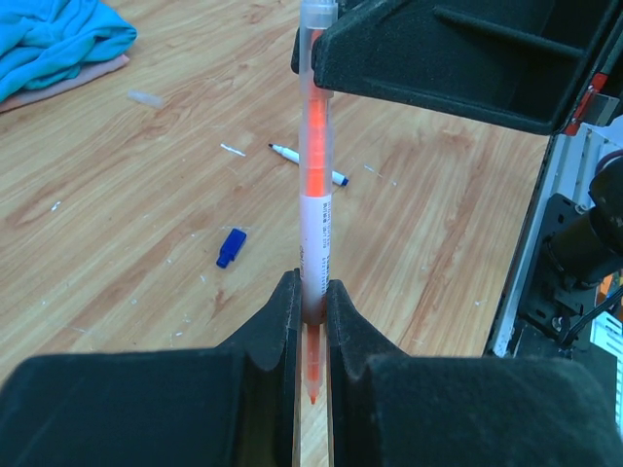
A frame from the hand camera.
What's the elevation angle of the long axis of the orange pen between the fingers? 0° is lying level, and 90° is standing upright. 53°
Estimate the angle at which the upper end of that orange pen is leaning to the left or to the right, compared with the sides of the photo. To the left by 1°
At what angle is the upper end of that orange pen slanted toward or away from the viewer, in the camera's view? Toward the viewer by 25°
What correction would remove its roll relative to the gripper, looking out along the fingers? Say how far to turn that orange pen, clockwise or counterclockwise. Turn it clockwise by 2°
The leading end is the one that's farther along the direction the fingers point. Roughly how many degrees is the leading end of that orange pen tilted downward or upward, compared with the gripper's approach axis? Upward by 63°
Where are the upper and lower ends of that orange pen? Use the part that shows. column 310, row 0 and column 317, row 403
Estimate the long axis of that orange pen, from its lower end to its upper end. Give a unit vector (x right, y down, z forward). x=-0.02, y=-0.92, z=-0.39
